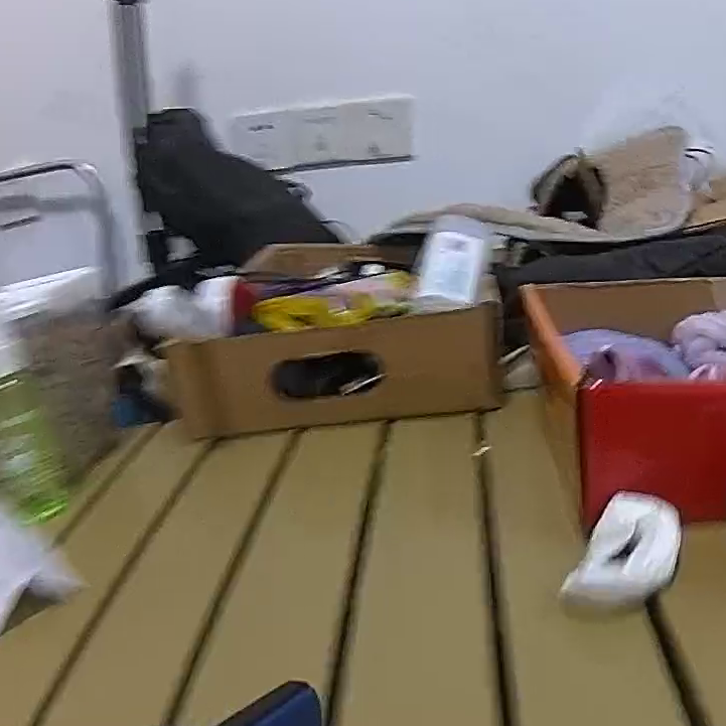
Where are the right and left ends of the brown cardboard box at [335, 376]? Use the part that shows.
[502, 356] and [169, 402]
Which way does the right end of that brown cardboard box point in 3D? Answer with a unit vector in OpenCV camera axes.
(0.98, -0.12, -0.14)
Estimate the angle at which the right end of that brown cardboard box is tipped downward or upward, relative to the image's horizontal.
8° upward
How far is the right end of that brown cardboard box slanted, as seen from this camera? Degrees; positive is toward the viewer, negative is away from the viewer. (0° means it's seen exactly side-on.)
11
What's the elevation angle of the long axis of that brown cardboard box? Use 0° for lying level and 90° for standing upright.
2°
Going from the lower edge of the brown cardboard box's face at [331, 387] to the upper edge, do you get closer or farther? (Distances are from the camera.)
closer
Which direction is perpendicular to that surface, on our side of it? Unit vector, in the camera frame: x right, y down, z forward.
(-0.09, 0.31, -0.95)
